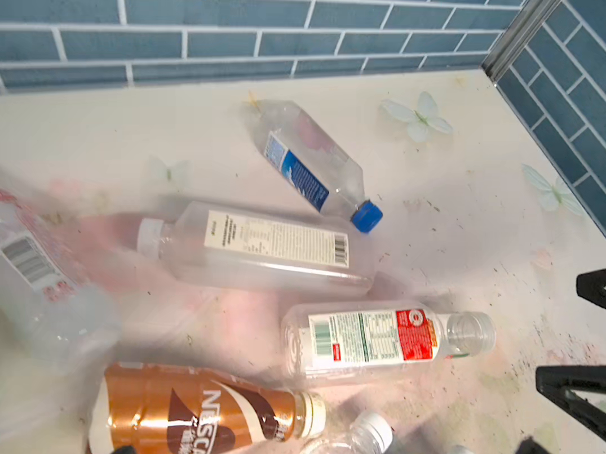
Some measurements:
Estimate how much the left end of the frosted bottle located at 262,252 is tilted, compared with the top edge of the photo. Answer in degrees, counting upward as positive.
7
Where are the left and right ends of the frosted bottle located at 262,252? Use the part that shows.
137,236 and 375,267
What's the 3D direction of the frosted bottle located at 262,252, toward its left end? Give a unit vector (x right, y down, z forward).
(-0.98, -0.14, -0.15)
